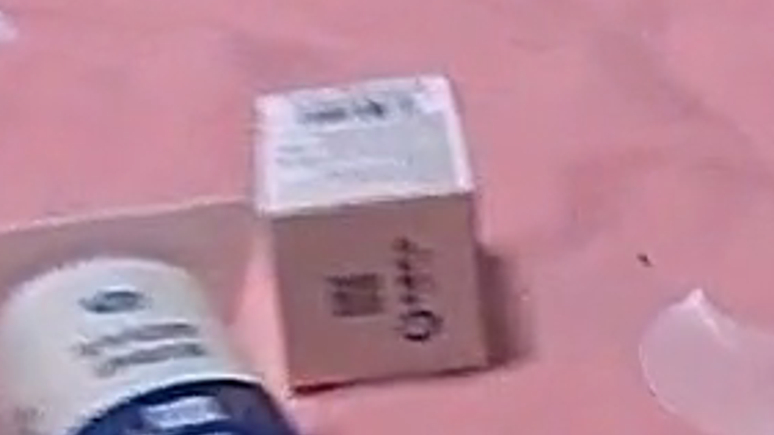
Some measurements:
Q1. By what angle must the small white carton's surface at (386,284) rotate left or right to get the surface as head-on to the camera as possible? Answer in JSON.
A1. {"turn": "left", "degrees": 5}

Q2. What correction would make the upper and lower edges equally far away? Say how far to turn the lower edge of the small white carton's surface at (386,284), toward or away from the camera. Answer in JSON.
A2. {"turn": "toward", "degrees": 28}

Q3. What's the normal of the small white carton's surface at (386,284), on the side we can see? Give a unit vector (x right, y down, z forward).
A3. x=0.08, y=0.44, z=-0.89

